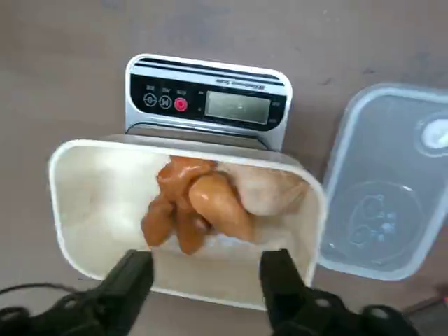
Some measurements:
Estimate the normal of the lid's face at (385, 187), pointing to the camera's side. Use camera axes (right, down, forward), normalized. [-0.15, 0.32, -0.93]
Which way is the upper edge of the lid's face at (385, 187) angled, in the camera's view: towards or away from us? towards
